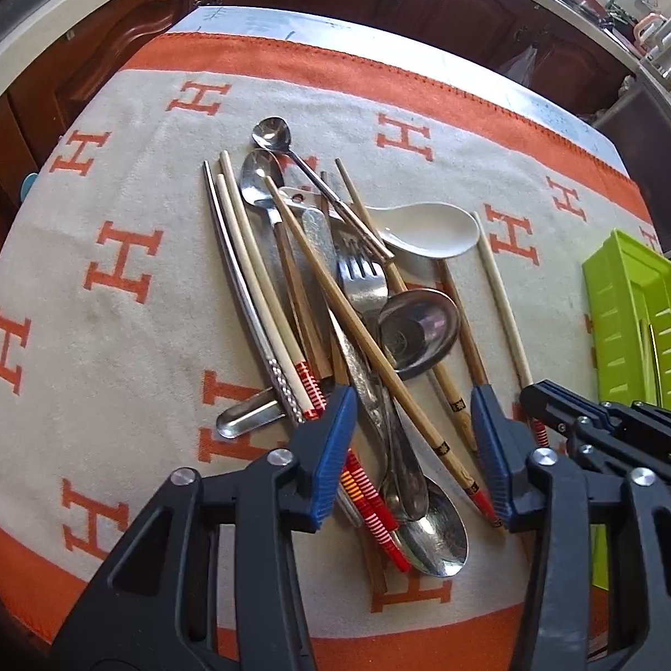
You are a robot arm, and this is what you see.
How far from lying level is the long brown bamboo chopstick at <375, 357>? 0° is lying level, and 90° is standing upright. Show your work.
Ends: lower <500, 524>; upper <265, 178>
Axis, upper to lower (right, down, forward): x=0.54, y=0.83, z=-0.09
Up: x=0.17, y=-0.27, z=-0.95
Result: 3°
